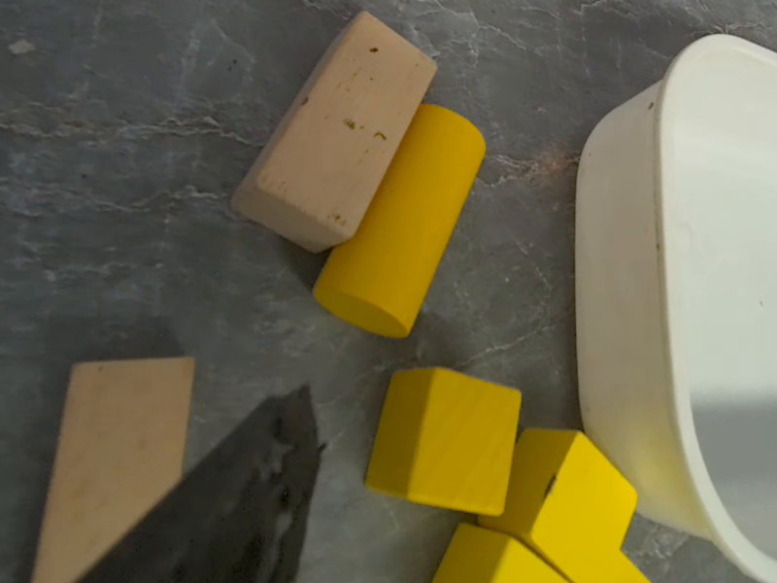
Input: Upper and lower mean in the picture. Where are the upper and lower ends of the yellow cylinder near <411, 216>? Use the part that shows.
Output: <462, 116> and <355, 326>
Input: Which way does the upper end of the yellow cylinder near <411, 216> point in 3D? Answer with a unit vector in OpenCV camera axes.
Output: [0.44, -0.86, 0.25]
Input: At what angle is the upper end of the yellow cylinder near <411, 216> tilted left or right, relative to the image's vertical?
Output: Right by 27 deg.
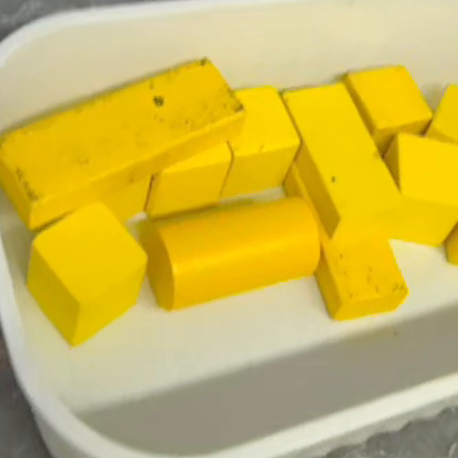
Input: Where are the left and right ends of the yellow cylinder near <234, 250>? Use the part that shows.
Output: <147, 269> and <319, 232>
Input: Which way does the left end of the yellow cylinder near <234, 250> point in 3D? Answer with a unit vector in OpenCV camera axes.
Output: [-0.90, 0.17, -0.39]
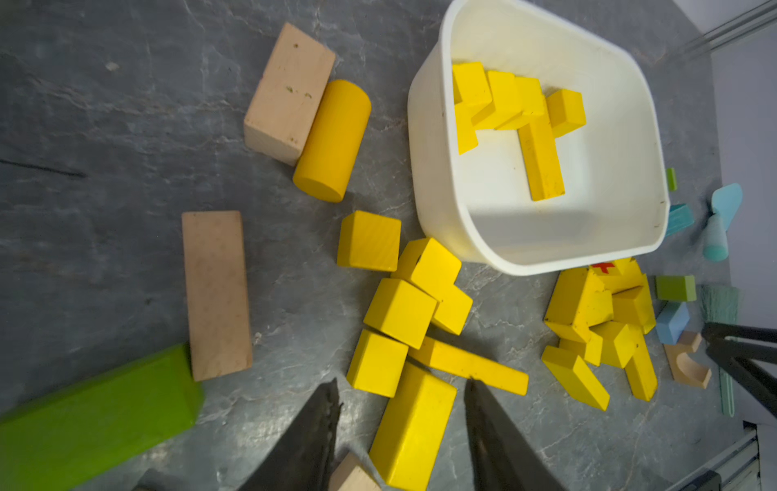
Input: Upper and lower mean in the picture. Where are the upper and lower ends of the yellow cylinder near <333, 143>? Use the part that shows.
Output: <353, 83> and <315, 197>
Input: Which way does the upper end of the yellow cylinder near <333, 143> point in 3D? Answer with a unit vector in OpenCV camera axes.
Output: [0.27, -0.95, 0.19]
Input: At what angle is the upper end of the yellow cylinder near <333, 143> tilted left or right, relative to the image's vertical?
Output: Right by 18 deg.
